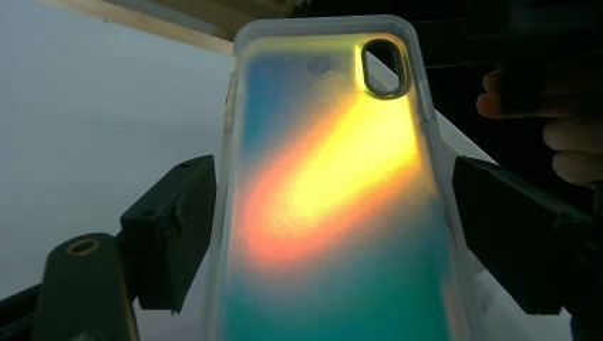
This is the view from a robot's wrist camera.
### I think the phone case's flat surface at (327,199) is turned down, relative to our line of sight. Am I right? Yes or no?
No.

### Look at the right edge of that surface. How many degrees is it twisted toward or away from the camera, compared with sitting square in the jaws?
2° toward the camera.

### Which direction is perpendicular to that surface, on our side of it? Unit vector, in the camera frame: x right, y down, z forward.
(-0.04, -0.41, -0.91)

